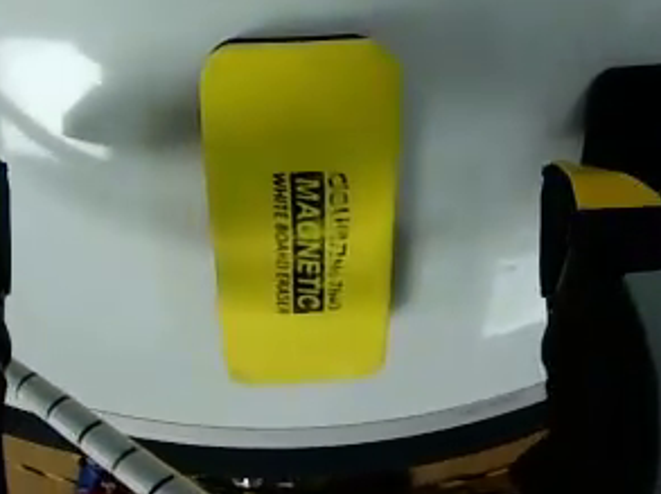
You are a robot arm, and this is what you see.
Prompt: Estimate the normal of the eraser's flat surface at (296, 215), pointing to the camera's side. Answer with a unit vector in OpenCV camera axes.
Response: [0.12, 0.49, -0.86]

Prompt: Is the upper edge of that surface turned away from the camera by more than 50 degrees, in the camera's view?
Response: No.

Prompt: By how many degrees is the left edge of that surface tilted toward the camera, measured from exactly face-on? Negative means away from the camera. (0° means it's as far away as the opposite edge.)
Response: 3

